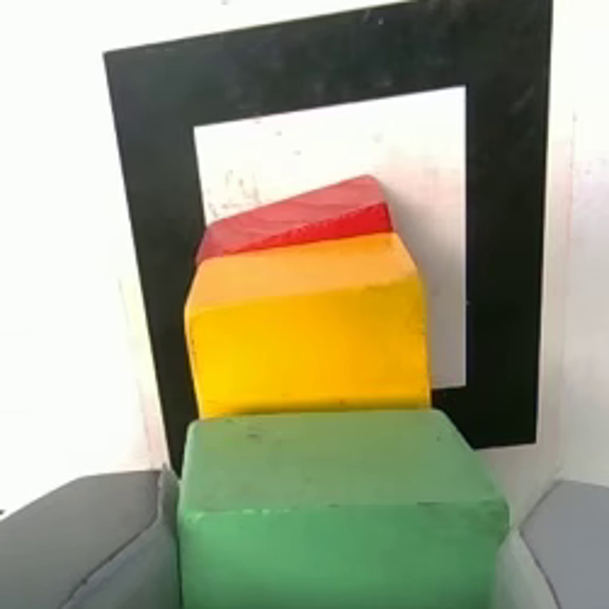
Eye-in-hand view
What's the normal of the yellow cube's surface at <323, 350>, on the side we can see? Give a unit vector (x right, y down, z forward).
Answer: (-0.01, 0.01, -1.00)
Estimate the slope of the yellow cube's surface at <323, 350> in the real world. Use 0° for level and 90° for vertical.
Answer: 14°
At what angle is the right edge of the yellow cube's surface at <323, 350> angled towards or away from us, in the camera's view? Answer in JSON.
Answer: {"direction": "none", "degrees": 0}
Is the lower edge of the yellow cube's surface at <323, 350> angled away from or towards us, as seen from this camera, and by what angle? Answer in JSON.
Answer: {"direction": "away", "degrees": 3}
